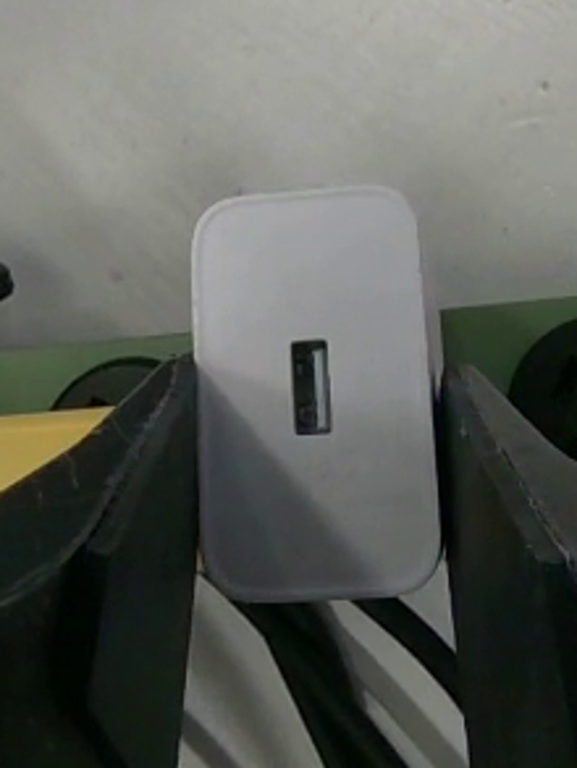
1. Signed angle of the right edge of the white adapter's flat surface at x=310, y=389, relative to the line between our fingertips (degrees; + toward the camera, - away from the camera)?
6
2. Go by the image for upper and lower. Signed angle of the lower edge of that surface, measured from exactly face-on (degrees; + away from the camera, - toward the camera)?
-10
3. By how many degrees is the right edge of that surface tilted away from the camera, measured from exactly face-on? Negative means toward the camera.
-7
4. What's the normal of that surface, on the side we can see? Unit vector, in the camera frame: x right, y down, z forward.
[-0.14, -0.17, -0.97]
